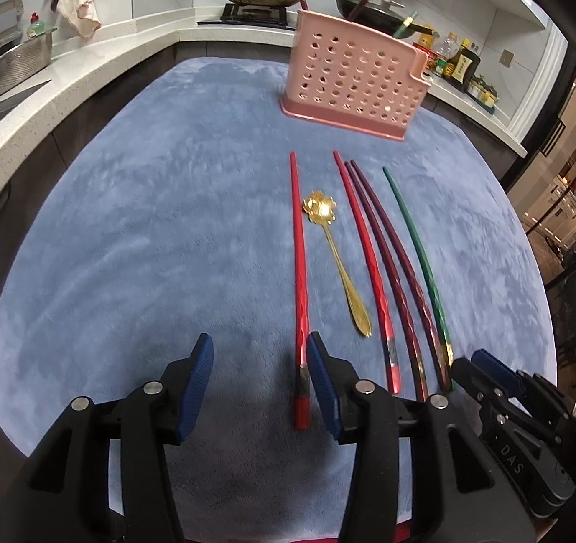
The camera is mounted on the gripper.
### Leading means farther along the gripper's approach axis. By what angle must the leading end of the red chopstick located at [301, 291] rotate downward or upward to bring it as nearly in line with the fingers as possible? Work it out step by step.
Ends: upper [292, 151]; lower [300, 430]
Axis, lower to upper (right, down, forward): [-0.01, -0.88, 0.47]
Fingers: [-0.12, -0.27, 0.96]
Result: turn it 47° downward

